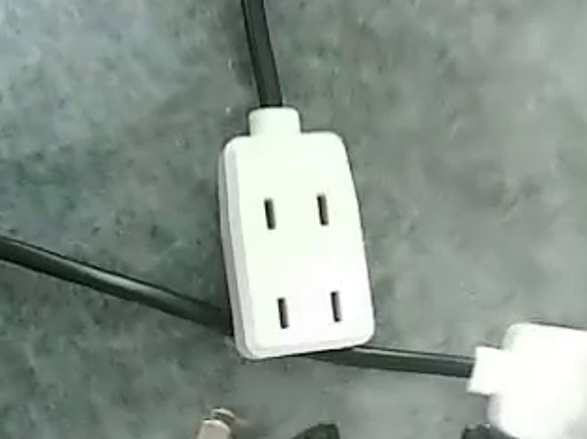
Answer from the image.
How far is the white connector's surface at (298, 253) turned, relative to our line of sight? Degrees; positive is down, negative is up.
-11

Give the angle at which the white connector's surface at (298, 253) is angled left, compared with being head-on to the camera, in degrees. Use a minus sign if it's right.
-9

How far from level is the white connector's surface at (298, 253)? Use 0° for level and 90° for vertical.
11°

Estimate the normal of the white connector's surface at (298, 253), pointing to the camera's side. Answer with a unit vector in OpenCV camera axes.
x=0.16, y=-0.22, z=-0.96

